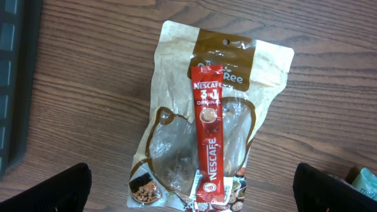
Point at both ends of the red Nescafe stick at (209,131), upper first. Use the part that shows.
(206,65) and (213,202)

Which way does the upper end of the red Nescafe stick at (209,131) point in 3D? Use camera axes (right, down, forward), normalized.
x=-0.06, y=-0.99, z=-0.12

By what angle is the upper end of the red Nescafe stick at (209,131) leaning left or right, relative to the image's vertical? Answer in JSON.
{"direction": "left", "degrees": 3}

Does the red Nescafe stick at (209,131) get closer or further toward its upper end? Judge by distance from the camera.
closer

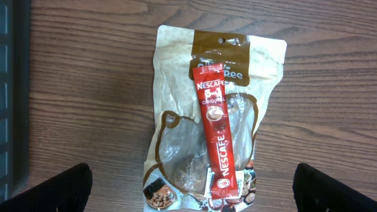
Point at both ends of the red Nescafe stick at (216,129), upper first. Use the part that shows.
(206,65) and (228,197)

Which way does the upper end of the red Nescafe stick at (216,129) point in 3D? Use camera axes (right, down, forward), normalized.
x=-0.18, y=-0.98, z=-0.12

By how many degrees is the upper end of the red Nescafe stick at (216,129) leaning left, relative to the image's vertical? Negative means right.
10

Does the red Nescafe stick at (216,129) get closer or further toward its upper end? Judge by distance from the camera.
closer

